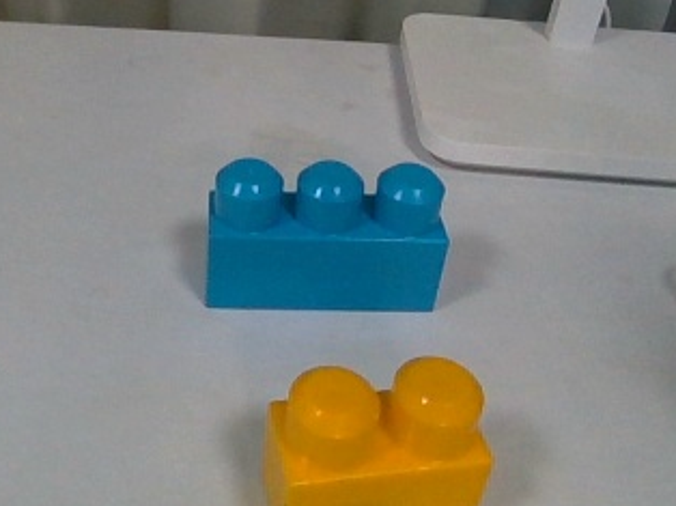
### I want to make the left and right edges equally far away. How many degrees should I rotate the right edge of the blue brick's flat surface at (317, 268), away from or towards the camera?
Turn it towards the camera by 8 degrees.

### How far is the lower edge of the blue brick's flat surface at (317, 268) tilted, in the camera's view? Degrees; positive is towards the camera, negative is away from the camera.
-40

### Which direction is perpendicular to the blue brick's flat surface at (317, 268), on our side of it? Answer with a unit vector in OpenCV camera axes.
x=0.12, y=0.63, z=-0.77

